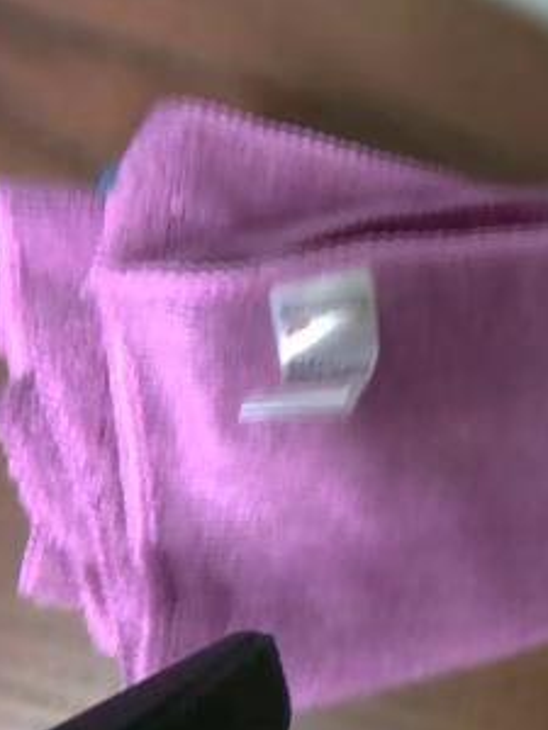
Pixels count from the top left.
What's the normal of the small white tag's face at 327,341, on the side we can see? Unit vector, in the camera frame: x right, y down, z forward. x=-0.21, y=0.20, z=-0.96
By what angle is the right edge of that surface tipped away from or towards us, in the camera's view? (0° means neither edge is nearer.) 9 deg towards
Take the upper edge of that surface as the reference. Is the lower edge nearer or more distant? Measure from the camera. more distant
